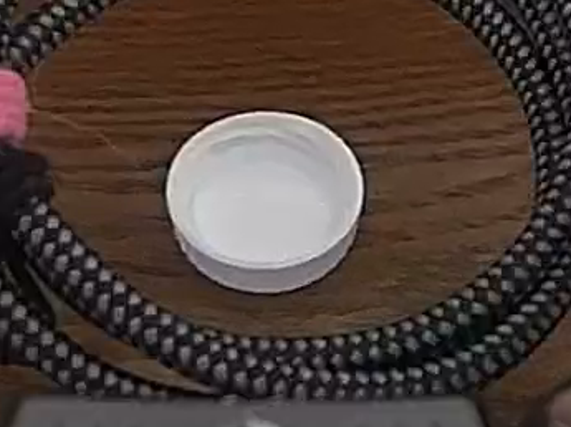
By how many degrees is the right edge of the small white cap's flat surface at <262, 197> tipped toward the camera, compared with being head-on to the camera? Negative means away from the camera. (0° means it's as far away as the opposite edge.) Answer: 6
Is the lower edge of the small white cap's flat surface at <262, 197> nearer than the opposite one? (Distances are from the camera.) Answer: yes
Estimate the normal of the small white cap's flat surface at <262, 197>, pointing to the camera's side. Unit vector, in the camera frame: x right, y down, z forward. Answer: (-0.08, -0.45, -0.89)
